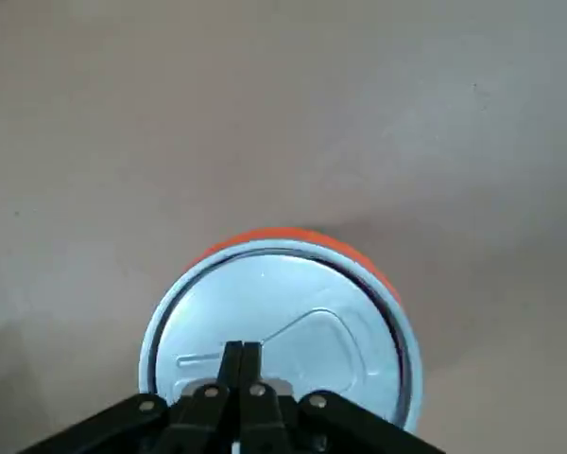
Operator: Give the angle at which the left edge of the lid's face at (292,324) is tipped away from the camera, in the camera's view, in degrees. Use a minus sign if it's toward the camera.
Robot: 0
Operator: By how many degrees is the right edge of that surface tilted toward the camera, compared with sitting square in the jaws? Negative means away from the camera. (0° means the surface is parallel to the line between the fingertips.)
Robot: 4
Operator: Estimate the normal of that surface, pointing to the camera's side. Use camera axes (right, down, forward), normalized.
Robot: x=-0.03, y=-0.01, z=-1.00
